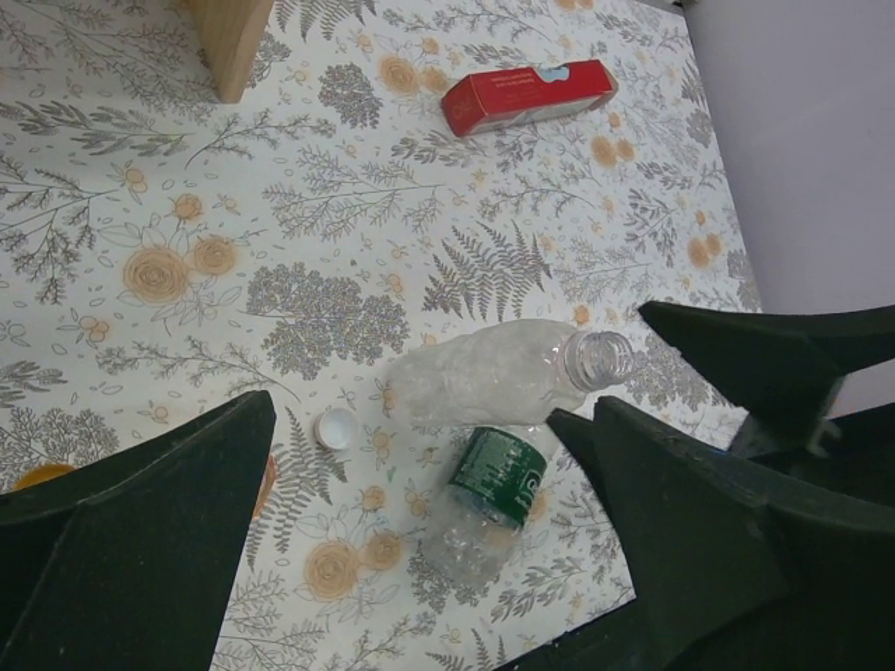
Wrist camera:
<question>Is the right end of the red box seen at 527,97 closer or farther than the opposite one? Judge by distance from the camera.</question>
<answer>farther</answer>
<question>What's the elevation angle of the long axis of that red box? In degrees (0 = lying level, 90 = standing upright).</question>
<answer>3 degrees</answer>
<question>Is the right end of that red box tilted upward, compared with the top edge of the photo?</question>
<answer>yes</answer>
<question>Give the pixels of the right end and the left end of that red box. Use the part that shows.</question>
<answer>617,81 and 443,112</answer>
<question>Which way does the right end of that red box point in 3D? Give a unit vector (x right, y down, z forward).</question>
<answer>(0.79, -0.34, 0.50)</answer>
